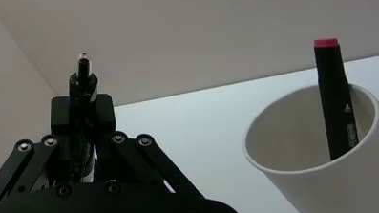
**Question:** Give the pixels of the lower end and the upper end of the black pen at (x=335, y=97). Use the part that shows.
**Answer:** (x=347, y=161) and (x=325, y=39)

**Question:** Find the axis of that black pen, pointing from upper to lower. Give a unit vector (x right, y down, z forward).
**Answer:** x=0.09, y=0.98, z=0.19

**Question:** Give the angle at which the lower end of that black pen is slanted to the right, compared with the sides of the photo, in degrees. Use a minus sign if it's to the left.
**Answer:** 10

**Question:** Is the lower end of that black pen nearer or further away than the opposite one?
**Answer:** Further away.

